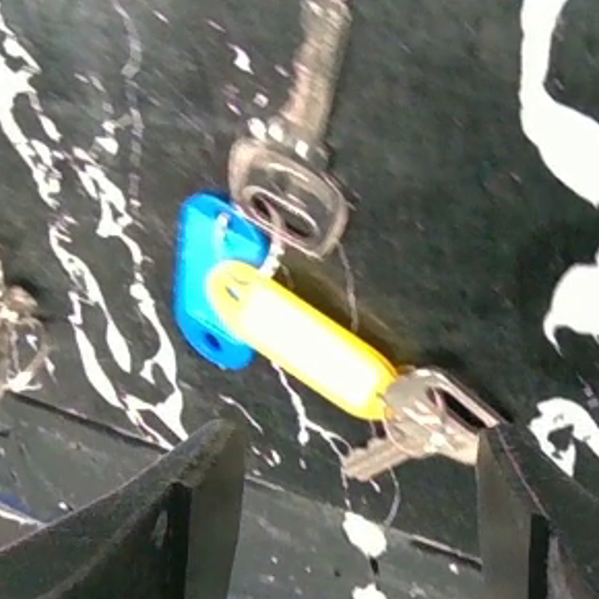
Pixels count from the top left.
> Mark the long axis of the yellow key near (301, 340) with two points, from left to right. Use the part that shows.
(210, 272) and (391, 407)
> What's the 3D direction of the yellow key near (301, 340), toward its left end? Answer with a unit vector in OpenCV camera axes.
(-0.79, -0.59, 0.16)
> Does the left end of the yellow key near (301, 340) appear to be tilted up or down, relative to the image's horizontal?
up
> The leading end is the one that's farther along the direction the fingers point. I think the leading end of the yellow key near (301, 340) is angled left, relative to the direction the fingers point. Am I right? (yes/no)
yes
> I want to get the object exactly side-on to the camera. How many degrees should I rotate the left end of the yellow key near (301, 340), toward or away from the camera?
turn it toward the camera by 7 degrees
